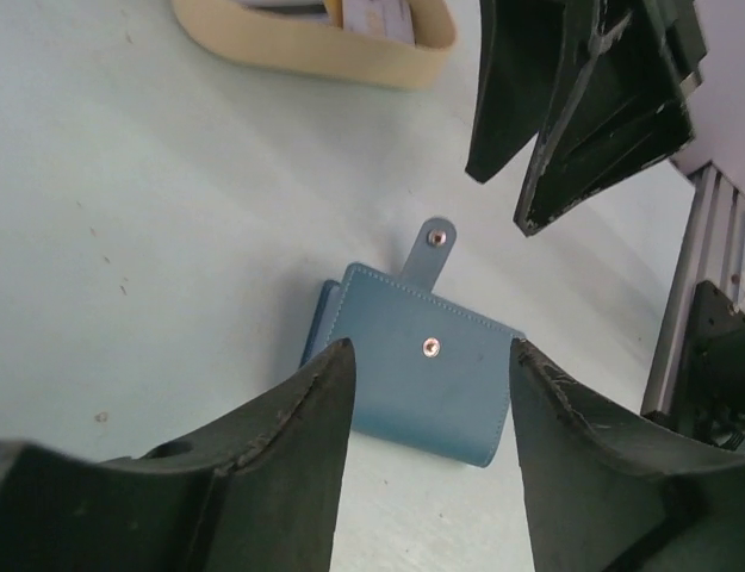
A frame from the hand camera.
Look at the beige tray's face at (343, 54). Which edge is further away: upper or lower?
lower

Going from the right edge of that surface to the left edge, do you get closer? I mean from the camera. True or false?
true

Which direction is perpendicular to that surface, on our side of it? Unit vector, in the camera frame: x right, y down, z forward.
x=0.24, y=0.91, z=-0.33

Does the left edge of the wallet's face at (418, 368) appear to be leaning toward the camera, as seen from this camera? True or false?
true

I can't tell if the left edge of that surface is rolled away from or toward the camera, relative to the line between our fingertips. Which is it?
toward

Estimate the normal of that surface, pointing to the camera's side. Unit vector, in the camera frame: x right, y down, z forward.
x=0.28, y=-0.10, z=-0.96

